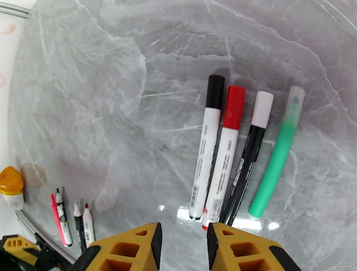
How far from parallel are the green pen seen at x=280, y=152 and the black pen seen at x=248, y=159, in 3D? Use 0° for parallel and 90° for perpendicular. 2 deg
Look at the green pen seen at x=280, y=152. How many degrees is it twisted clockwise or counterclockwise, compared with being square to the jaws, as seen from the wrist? 18 deg clockwise
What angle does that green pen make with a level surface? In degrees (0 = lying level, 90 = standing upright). 1 deg
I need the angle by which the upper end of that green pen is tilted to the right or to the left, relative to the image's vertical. 19 deg to the right
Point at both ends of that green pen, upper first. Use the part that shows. x=298, y=86 and x=253, y=216
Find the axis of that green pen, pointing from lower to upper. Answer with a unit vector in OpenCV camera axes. [0.28, -0.95, -0.16]
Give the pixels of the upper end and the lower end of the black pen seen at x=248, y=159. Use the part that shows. x=266, y=92 and x=224, y=223
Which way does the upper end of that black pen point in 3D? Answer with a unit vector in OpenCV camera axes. [0.24, -0.96, -0.14]
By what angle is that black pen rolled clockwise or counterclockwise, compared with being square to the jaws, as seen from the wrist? 15 deg clockwise
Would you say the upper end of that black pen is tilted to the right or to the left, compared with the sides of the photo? to the right
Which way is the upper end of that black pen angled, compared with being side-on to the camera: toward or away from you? toward me
